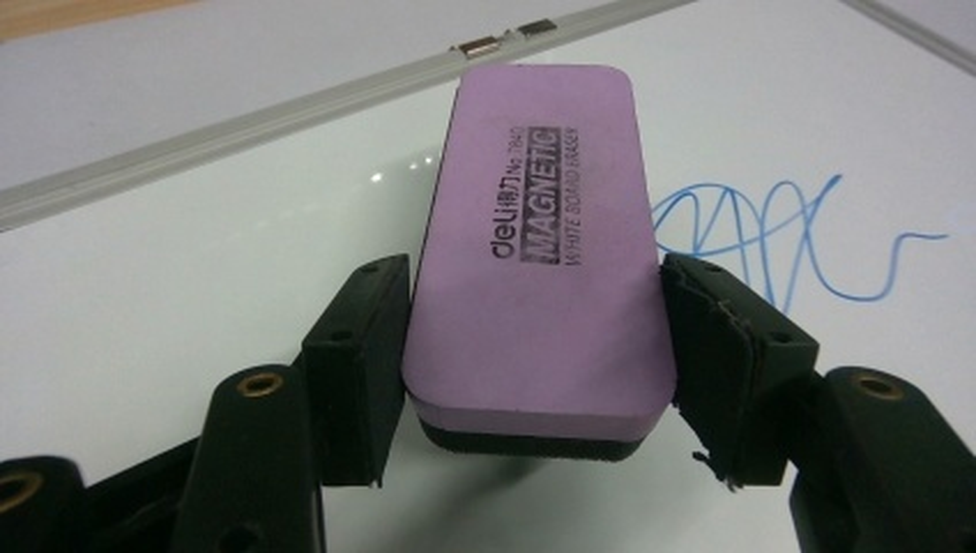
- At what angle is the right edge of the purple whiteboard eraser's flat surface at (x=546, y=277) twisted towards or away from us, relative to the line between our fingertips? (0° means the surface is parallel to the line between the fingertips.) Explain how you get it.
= Normal (right, down, forward): x=-0.01, y=-0.55, z=-0.84
Line between the fingertips: x=1.00, y=0.00, z=0.00
Result: 0°
